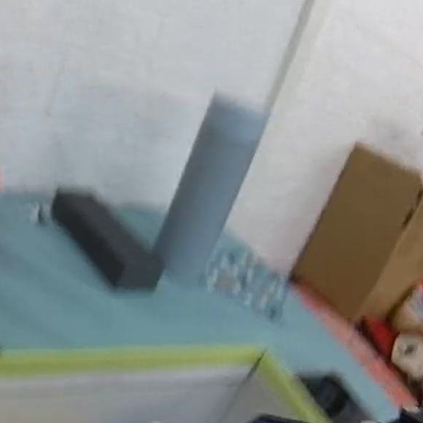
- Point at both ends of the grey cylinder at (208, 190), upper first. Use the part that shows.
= (242, 104) and (171, 275)
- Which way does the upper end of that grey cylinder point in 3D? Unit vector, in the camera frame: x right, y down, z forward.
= [0.39, -0.88, -0.29]
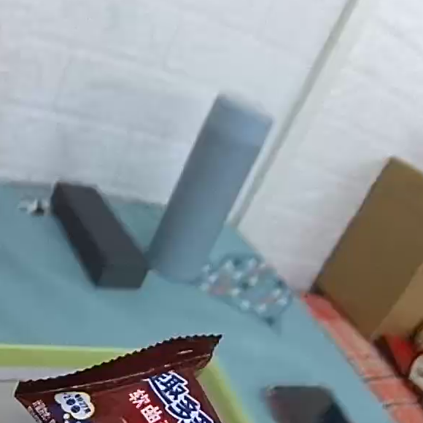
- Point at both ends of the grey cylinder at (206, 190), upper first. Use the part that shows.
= (246, 103) and (167, 277)
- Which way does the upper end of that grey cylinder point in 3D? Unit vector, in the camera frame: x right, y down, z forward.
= [0.40, -0.86, -0.33]
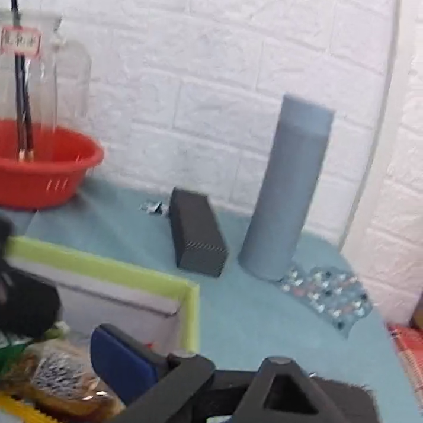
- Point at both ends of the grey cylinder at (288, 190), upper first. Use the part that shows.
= (309, 101) and (258, 277)
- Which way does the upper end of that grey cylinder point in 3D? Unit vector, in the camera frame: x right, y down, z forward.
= [0.27, -0.90, -0.34]
